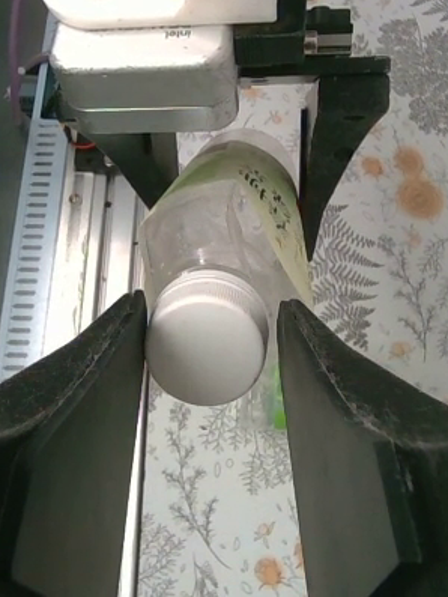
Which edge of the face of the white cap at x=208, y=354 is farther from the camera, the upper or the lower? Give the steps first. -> Normal (right, down, forward): (0.02, 0.38, -0.92)
Result: The lower edge.
